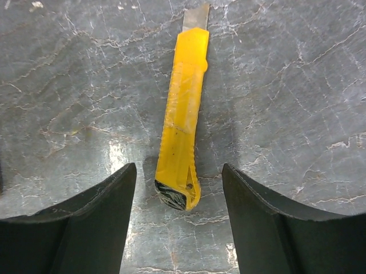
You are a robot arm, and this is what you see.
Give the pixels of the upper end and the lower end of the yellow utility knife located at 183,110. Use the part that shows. 196,3 and 171,208
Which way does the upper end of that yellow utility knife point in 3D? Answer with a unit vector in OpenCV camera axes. (0.12, -0.99, 0.05)
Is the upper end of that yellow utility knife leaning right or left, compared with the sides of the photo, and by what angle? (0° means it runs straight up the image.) Right by 7 degrees.
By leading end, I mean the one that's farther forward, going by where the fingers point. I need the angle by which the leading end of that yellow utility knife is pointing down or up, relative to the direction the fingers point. Up by 38 degrees.
